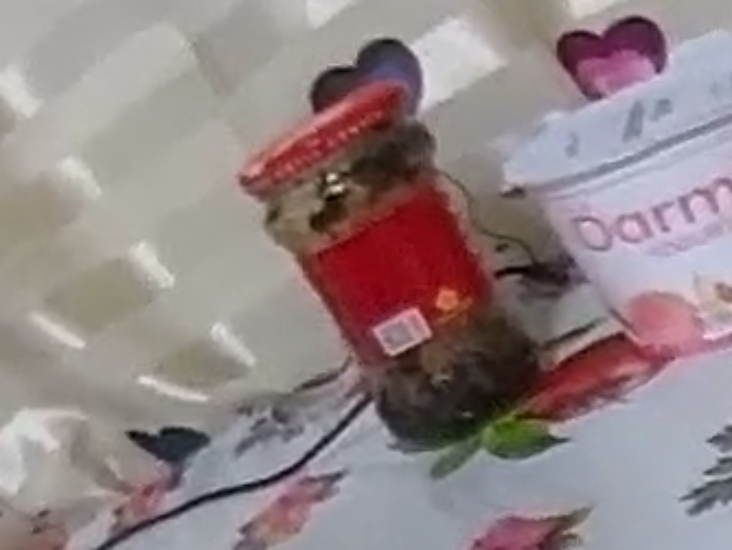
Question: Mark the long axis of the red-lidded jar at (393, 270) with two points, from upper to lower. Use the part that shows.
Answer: (313, 111) and (476, 431)

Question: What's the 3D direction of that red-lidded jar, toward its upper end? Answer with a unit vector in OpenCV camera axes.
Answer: x=-0.47, y=-0.85, z=-0.23

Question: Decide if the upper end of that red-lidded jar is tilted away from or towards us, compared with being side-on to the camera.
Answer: towards

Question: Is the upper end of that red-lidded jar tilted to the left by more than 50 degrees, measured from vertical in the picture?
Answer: no

